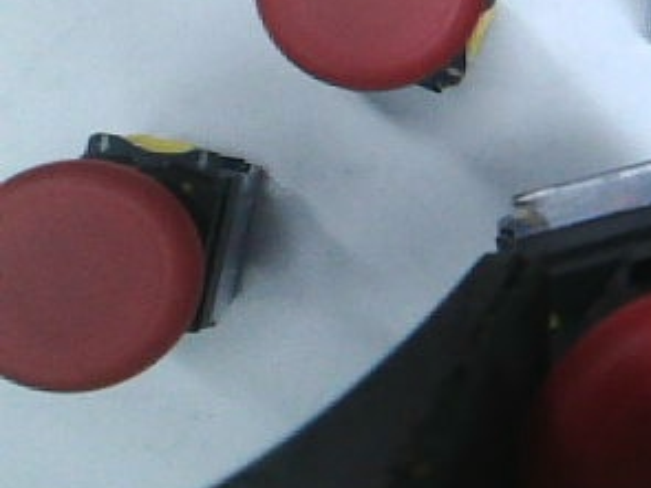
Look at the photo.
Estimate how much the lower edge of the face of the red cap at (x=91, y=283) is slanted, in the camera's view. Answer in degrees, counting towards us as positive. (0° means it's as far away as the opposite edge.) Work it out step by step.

Normal (right, down, forward): [-0.09, 0.14, -0.99]
Result: -10

